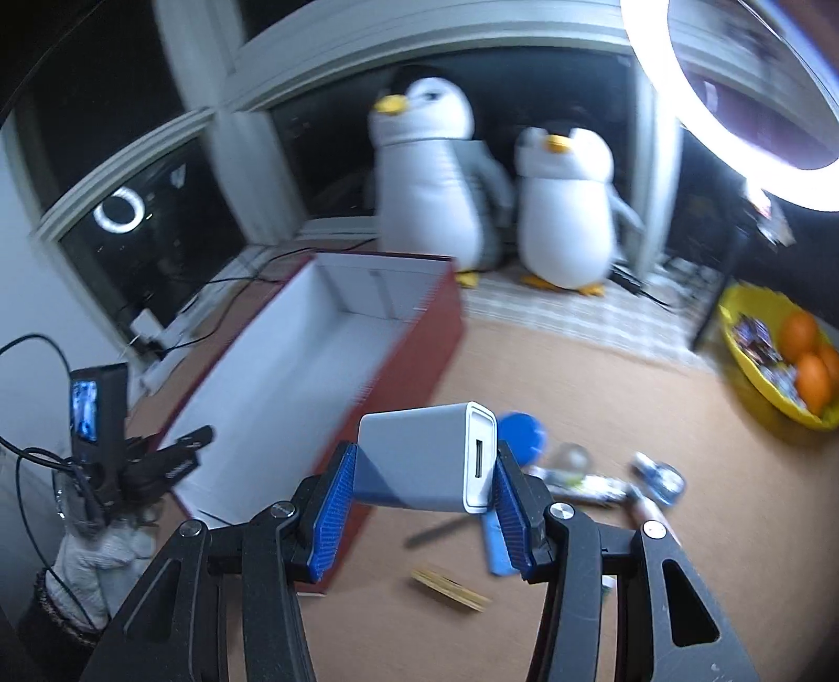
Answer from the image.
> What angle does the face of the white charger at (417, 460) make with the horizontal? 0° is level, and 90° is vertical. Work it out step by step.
Normal (right, down, forward): (-0.44, -0.47, -0.77)
Up: (-0.19, -0.67, -0.71)
Result: 18°
